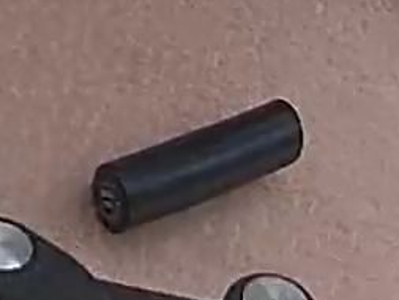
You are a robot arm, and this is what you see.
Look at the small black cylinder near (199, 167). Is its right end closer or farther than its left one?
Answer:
farther
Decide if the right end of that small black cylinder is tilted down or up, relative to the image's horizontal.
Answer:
up
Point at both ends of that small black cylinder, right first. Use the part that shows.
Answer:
(302, 124) and (94, 204)
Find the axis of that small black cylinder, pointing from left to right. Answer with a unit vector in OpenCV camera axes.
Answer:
(0.81, -0.26, 0.52)
